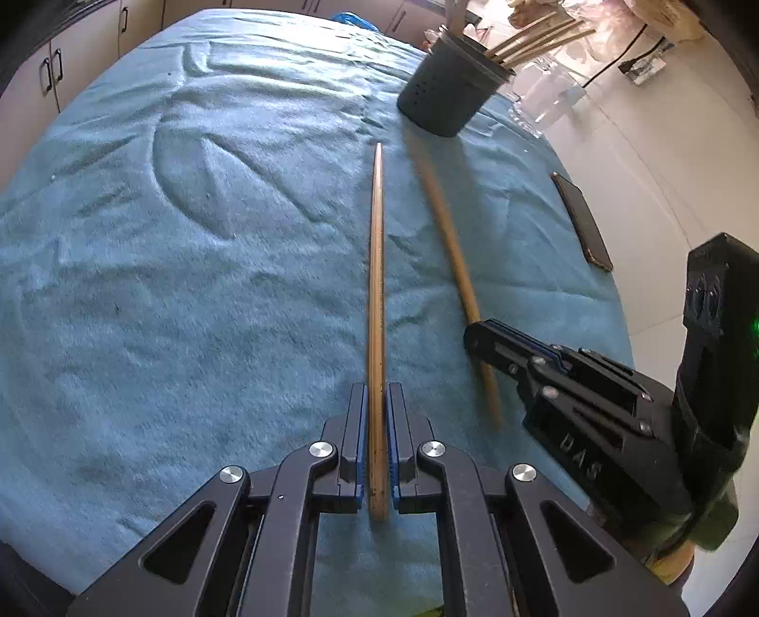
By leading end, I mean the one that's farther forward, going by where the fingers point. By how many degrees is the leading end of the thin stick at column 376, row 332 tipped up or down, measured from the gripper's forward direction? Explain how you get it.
Ends: upper column 376, row 143; lower column 377, row 520
Axis, lower to upper (right, down, forward): (0.00, -0.91, 0.41)
Fingers: (-0.02, -0.24, 0.97)
Result: 52° up
